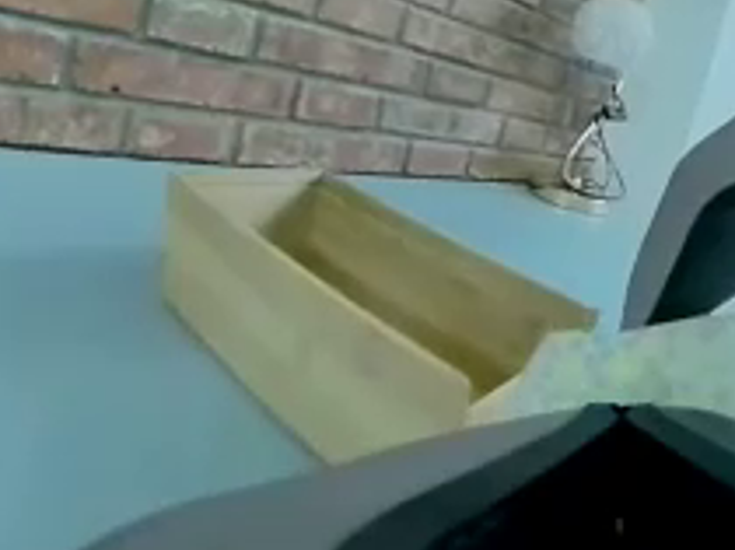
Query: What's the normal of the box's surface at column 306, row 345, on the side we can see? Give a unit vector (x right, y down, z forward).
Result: x=-0.73, y=0.20, z=-0.66
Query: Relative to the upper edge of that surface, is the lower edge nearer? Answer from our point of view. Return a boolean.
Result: False
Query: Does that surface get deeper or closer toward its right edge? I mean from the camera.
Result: Closer
